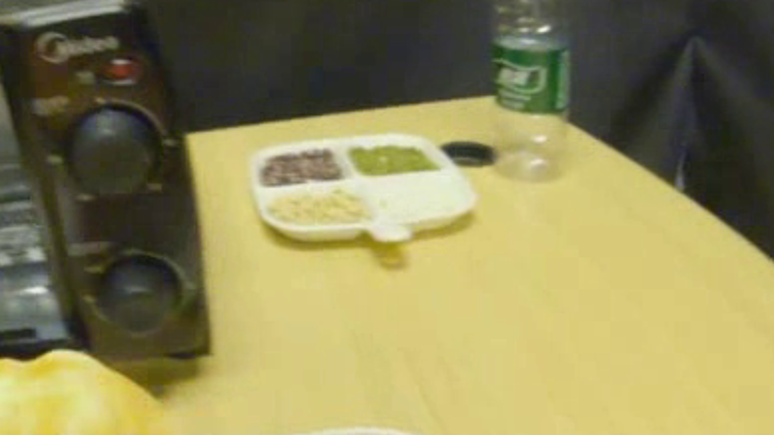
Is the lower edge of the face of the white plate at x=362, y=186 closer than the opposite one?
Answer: Yes
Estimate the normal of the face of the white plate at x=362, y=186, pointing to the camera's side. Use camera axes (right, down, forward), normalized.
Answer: (0.02, -0.84, -0.54)
